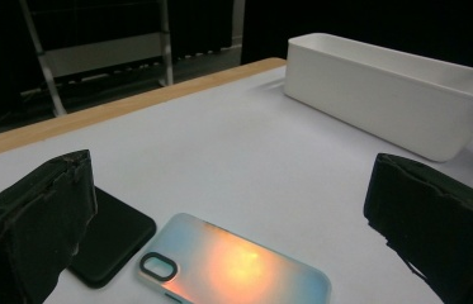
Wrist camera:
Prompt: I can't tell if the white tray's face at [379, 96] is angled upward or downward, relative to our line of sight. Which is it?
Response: Downward

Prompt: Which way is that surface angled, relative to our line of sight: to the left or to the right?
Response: To the left

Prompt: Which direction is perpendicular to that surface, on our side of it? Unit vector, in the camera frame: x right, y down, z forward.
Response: [-0.75, 0.41, -0.52]

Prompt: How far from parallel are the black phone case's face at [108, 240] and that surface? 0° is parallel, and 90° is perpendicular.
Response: 86 degrees

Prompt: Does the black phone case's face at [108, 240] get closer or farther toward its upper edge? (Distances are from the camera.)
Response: Farther

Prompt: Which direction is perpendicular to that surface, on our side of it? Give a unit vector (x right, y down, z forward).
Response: [0.08, -0.80, -0.60]

